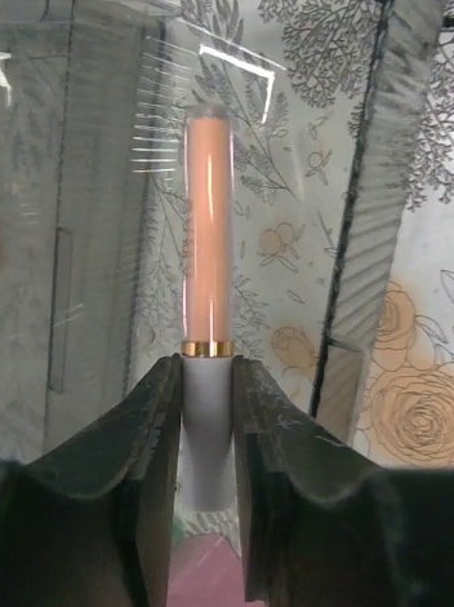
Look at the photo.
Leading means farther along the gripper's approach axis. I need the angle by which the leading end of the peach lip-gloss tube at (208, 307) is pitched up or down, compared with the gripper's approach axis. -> 34 degrees up
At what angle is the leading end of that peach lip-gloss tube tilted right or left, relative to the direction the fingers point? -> 0 degrees
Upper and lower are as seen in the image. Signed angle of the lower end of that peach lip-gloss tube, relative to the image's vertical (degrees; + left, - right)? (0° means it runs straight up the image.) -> 1
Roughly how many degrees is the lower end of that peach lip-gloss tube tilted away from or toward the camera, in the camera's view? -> 6 degrees toward
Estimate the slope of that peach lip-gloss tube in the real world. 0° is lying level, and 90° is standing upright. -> 15 degrees
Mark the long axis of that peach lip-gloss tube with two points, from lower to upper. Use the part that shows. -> (206, 510) and (210, 105)
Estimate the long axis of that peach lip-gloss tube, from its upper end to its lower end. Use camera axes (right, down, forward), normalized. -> (-0.01, 1.00, -0.10)
